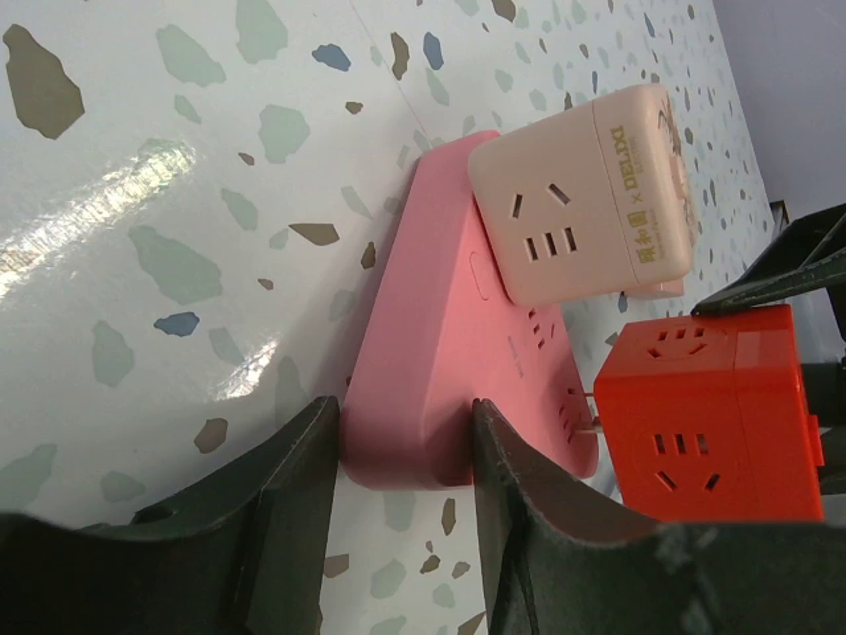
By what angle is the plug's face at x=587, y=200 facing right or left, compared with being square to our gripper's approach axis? 30 degrees left
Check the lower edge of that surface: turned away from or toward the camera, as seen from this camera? away from the camera
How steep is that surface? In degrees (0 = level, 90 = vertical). 79 degrees
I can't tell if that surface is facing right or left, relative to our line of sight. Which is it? left
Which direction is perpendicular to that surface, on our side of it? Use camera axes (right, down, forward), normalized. x=-0.49, y=0.40, z=-0.77
